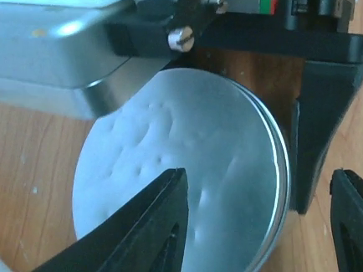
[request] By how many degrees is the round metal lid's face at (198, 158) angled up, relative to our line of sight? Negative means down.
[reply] 4
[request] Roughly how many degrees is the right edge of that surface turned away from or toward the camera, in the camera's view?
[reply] toward the camera by 24°
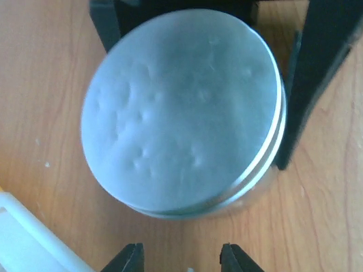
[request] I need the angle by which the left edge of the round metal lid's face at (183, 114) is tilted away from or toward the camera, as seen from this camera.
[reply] away from the camera by 22°
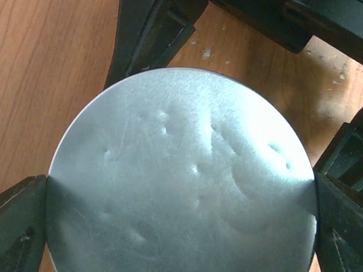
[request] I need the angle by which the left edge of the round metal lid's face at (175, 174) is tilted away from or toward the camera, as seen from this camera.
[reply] away from the camera by 4°
